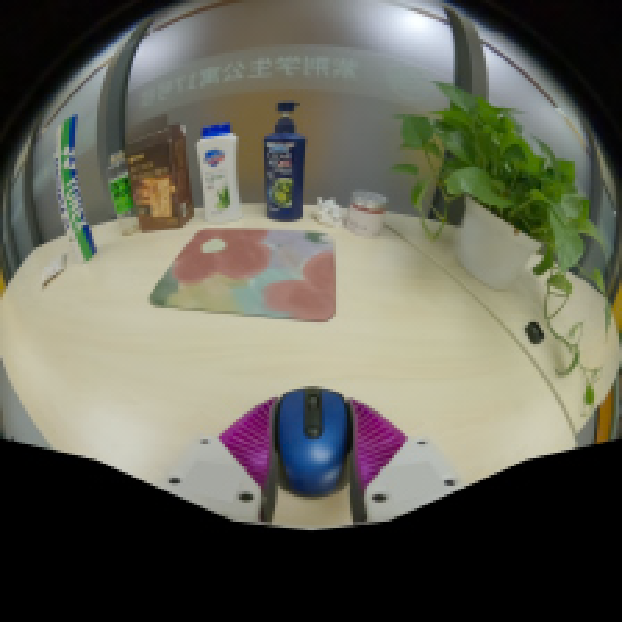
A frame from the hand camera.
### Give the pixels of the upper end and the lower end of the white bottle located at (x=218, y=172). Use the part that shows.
(x=217, y=124) and (x=223, y=222)

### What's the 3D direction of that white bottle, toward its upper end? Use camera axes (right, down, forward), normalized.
[0.06, -0.71, -0.70]

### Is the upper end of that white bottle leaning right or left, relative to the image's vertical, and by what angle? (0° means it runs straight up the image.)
left by 4 degrees

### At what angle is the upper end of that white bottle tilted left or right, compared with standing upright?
right by 1 degree

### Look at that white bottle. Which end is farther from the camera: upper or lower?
lower

